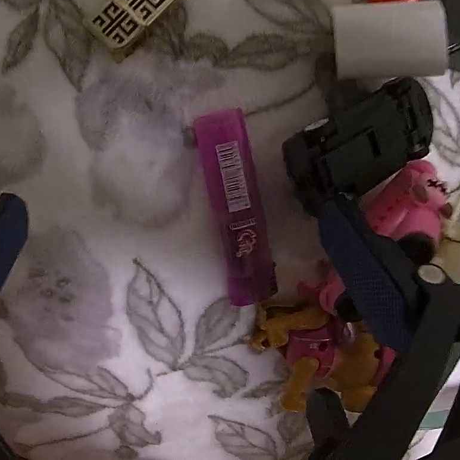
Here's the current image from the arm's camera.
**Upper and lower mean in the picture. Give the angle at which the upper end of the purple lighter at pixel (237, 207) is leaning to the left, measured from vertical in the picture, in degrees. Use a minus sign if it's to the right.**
12

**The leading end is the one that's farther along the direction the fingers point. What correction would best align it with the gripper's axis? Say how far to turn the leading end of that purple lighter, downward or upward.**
Turn it 68 degrees down

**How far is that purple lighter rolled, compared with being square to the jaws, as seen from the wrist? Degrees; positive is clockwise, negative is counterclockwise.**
-14

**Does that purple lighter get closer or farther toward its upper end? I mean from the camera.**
Closer

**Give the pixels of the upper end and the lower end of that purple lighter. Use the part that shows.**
(214, 112) and (257, 303)

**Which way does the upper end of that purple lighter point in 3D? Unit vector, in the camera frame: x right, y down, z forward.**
x=-0.21, y=-0.93, z=-0.28

